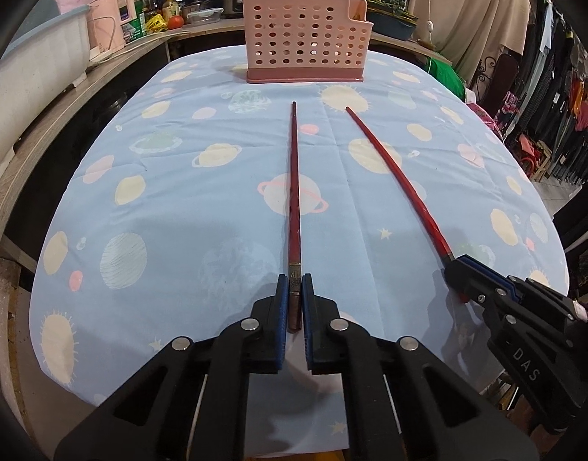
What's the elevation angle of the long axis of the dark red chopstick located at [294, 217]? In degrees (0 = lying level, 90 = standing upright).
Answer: 1°
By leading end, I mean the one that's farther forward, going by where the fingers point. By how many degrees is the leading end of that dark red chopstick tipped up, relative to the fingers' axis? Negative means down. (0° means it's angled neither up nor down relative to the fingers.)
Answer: 41
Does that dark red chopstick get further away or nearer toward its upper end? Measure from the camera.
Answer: Further away
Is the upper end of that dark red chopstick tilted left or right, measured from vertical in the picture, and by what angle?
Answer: 0°
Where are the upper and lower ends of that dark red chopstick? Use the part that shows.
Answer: [294, 102] and [294, 332]
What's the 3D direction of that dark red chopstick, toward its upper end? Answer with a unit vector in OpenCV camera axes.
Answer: (0.00, -0.86, 0.52)
